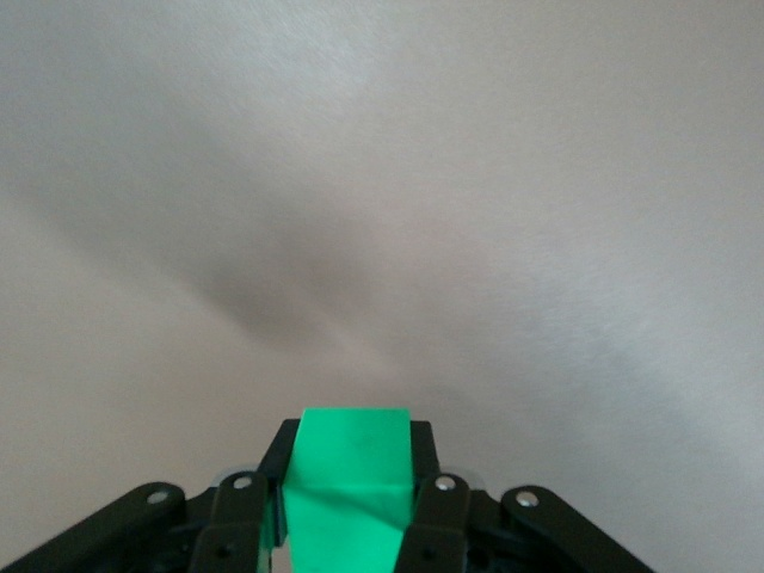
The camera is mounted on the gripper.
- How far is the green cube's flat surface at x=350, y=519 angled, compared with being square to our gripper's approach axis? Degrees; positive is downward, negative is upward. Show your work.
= Normal (right, down, forward): [0.02, 0.33, -0.94]
Fingers: [0.01, -0.08, 1.00]
Result: 15
